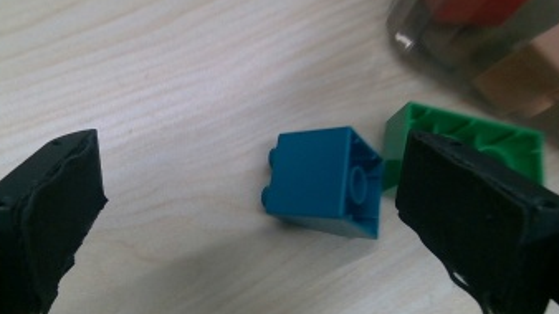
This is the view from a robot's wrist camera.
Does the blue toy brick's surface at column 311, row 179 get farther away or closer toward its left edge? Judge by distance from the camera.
Farther away

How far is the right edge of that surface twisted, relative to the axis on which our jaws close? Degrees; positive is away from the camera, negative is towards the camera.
-41

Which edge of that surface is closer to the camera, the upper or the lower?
Lower

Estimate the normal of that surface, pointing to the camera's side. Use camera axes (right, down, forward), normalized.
(-0.54, -0.34, -0.77)

